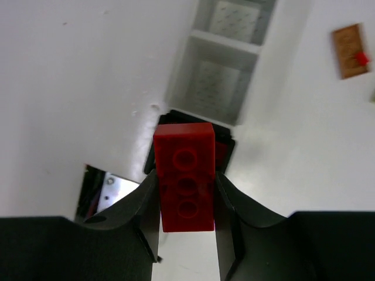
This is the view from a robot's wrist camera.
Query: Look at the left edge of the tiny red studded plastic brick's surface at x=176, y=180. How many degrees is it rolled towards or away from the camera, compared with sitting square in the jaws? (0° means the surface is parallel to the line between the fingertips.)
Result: 0 deg
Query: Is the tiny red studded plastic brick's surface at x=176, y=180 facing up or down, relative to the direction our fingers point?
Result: up
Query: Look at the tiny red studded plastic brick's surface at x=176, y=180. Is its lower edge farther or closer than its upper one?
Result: farther
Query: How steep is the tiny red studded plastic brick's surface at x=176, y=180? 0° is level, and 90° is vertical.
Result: 15 deg
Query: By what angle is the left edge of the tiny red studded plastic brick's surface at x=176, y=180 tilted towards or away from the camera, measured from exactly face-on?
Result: away from the camera by 3 deg
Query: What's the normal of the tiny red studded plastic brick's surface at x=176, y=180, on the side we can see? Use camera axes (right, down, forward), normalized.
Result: [-0.01, 0.31, -0.95]
